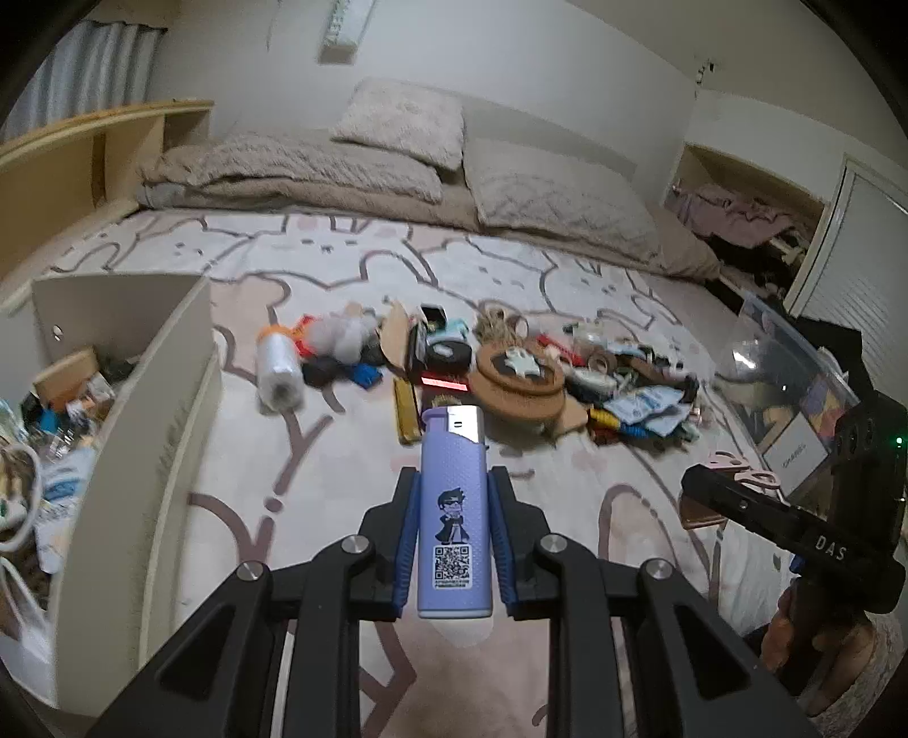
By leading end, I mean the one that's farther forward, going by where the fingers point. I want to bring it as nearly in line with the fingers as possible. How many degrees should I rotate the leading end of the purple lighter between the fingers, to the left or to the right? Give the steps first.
Ends: upper (x=455, y=406); lower (x=454, y=618)
Axis, lower to upper (right, down, forward): x=0.01, y=-0.73, z=0.69
Fingers: x=-0.02, y=-0.21, z=0.98
Result: turn it 1° to the left
